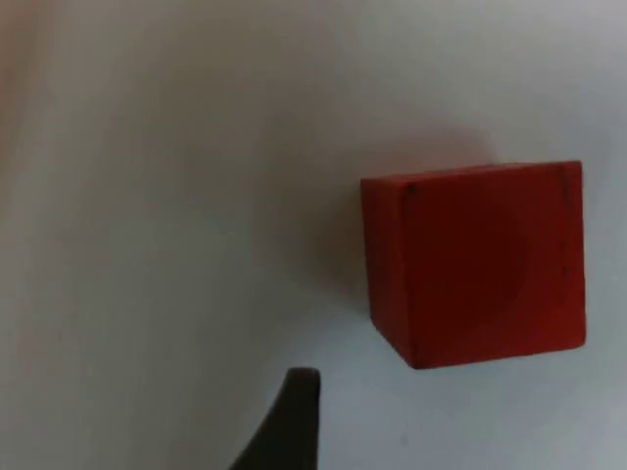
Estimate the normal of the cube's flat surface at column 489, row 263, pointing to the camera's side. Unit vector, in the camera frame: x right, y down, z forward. [0.11, 0.07, -0.99]
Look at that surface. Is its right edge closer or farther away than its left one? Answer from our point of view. farther away
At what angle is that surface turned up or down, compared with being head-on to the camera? down by 7 degrees
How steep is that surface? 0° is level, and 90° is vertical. 1 degree
